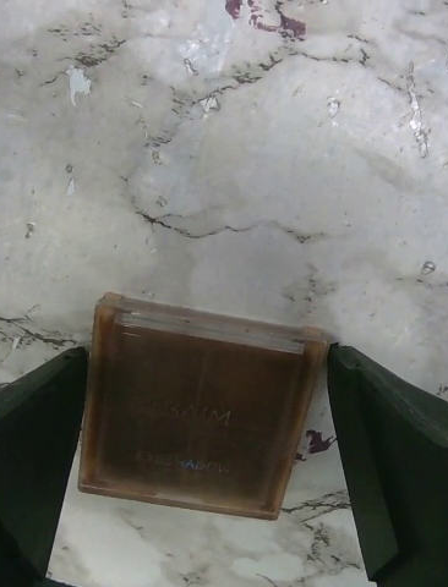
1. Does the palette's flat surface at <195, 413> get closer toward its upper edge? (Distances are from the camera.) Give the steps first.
Normal (right, down, forward): [-0.02, 0.30, -0.95]
Result: yes
